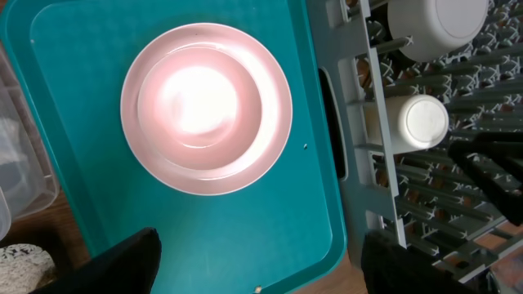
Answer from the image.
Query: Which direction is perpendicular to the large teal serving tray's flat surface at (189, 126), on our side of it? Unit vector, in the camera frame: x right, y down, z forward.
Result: x=0.33, y=0.12, z=-0.94
